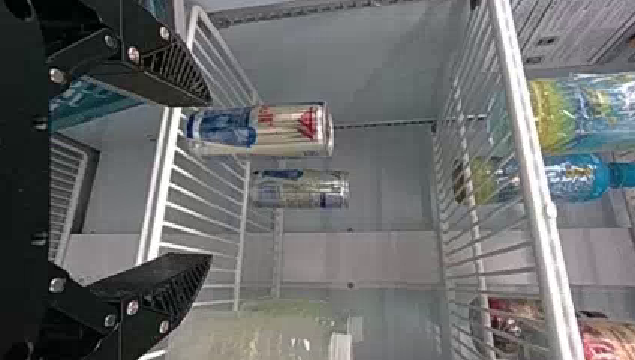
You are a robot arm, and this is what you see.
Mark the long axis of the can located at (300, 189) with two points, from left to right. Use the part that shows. (251, 186) and (348, 193)
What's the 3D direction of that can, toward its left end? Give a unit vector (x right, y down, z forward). (-1.00, -0.07, 0.05)
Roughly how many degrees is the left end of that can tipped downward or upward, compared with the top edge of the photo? 4 degrees upward.
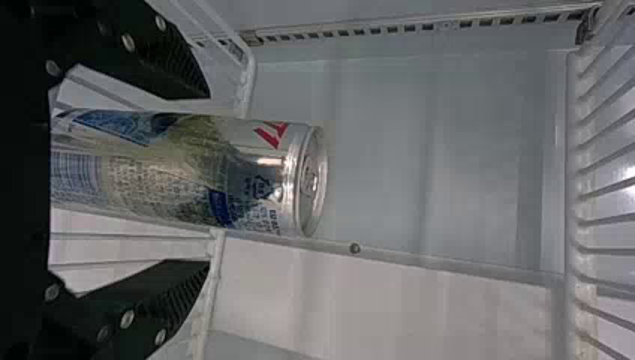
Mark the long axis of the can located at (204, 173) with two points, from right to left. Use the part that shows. (325, 188) and (47, 154)
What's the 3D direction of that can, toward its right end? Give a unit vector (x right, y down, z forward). (0.98, 0.11, -0.19)
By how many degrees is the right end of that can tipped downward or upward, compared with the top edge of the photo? 7 degrees downward.
